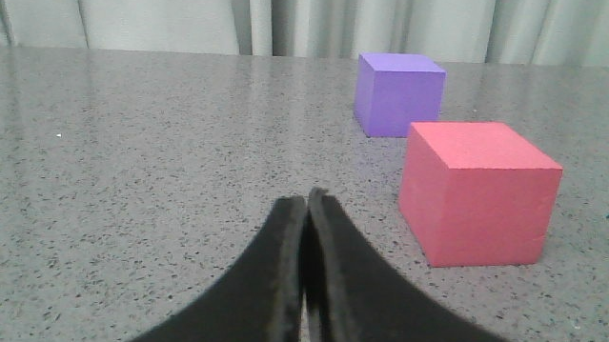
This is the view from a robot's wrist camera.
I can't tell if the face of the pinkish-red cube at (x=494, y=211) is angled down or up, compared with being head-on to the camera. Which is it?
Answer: Down.
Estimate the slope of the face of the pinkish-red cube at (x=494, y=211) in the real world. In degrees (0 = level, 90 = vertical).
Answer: 90°.
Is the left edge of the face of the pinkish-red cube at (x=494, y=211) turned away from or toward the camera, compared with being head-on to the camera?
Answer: Toward the camera.
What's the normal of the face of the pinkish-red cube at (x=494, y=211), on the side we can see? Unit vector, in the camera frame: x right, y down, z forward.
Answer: x=0.08, y=0.48, z=-0.87
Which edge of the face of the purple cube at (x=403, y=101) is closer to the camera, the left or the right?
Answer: The left edge.
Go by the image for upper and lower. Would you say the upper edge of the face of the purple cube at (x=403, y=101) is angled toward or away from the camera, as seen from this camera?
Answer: Toward the camera.
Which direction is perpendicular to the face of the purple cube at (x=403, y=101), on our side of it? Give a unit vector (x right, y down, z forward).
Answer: x=0.08, y=0.50, z=-0.86
